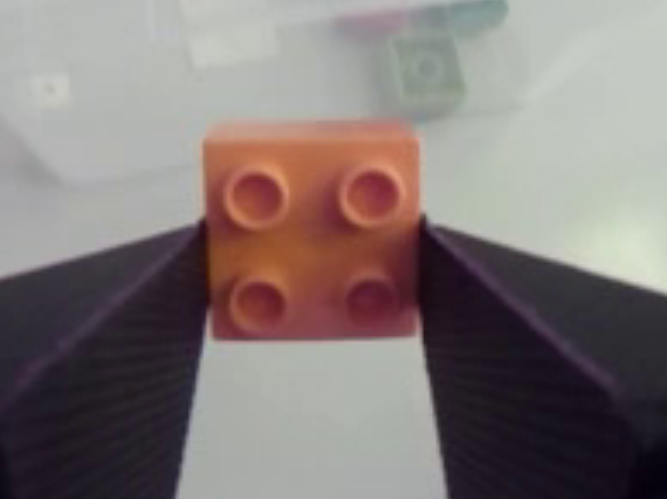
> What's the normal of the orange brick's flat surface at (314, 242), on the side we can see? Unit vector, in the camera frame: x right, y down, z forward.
[0.05, 0.27, -0.96]
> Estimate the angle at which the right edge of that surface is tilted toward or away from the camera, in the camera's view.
1° away from the camera
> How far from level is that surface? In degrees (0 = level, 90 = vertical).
31°
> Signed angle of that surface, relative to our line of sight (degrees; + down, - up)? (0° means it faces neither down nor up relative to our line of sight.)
15
